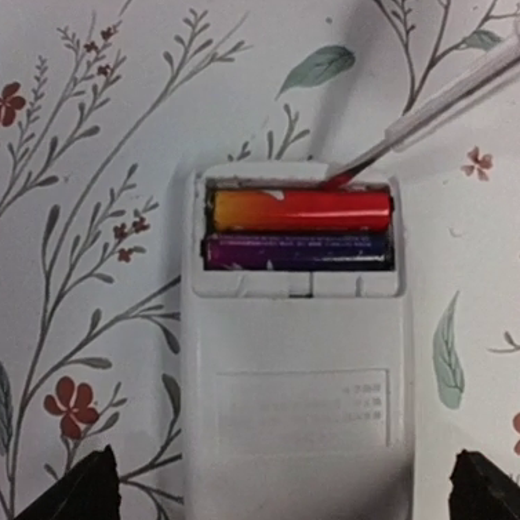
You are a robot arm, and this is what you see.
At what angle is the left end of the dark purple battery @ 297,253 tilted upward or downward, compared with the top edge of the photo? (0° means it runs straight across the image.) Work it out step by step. Ends: left 203,254; right 391,252
Result: 0°
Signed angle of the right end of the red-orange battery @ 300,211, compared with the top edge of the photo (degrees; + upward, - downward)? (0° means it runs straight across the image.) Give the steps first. Ends: right 391,212; left 210,210
Result: -1
